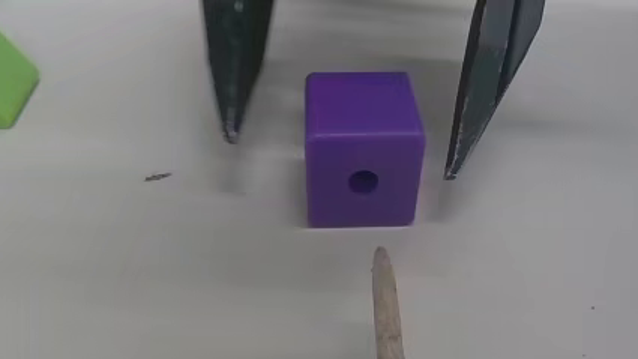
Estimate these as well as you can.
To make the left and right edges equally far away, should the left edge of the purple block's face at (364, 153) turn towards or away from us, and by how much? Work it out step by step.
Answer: Normal (right, down, forward): [0.01, 0.60, -0.80]
Result: Turn it 4° away from us
